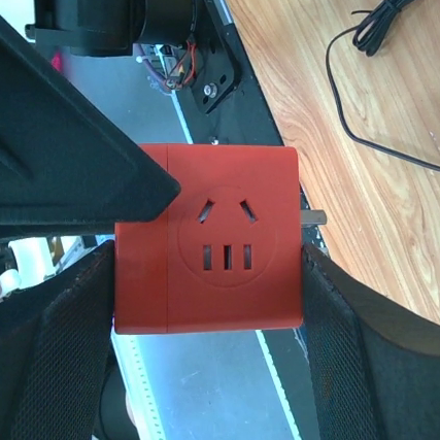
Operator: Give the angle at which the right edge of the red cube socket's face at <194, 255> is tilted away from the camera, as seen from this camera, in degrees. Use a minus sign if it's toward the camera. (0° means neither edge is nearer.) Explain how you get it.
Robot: Normal (right, down, forward): (0.08, -0.11, -0.99)
Result: 1
